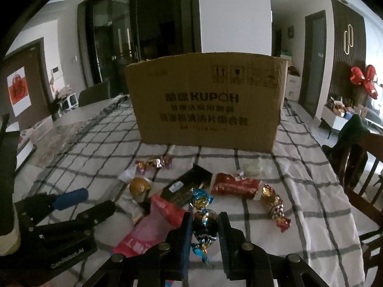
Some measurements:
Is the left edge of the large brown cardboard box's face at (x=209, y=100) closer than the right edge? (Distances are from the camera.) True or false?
false
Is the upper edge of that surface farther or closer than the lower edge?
closer
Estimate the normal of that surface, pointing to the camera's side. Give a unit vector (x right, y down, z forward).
[-0.26, 0.57, -0.78]
